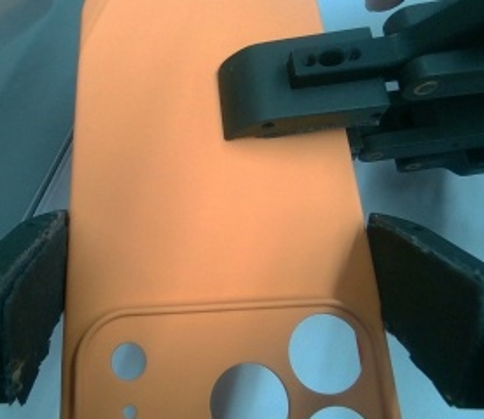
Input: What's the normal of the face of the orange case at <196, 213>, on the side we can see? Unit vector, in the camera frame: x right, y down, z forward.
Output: x=0.11, y=-0.26, z=-0.96
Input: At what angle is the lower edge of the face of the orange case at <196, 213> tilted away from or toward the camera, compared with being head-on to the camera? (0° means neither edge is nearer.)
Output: Toward the camera by 14°
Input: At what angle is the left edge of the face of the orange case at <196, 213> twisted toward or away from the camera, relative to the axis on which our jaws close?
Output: Away from the camera by 2°
